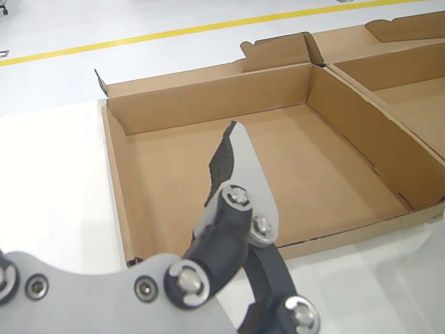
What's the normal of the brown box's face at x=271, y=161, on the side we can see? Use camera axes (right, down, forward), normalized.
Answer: (0.15, -0.61, -0.77)
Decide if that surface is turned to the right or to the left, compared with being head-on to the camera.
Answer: To the right.
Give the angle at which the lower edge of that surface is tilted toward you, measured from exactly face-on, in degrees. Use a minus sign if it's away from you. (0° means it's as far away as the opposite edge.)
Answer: 41
